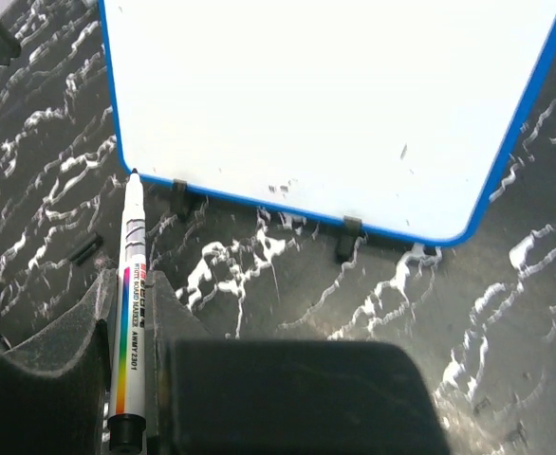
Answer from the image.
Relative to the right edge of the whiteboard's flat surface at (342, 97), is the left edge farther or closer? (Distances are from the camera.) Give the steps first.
Normal (right, down, forward): (-0.29, 0.50, -0.81)
Result: Farther.
